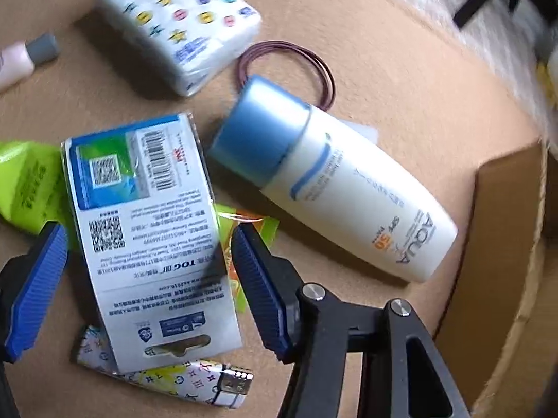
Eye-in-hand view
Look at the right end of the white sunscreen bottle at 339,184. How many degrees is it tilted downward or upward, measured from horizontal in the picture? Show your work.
Ends: right 436,268; left 231,106
Result: down by 38 degrees
